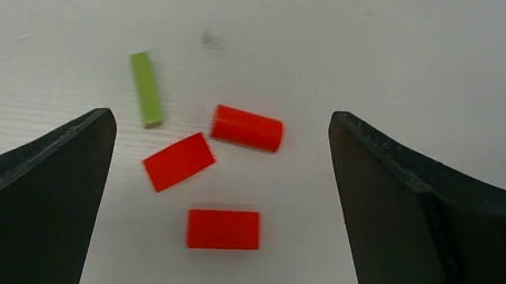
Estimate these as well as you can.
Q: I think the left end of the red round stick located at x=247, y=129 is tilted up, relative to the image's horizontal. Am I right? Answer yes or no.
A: yes
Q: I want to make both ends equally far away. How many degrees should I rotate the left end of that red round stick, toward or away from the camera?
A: turn it 12 degrees away from the camera
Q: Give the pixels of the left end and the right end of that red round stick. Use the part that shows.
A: x=213, y=120 and x=281, y=138
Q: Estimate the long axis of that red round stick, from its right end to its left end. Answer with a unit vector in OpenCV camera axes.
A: (-0.95, -0.24, -0.22)
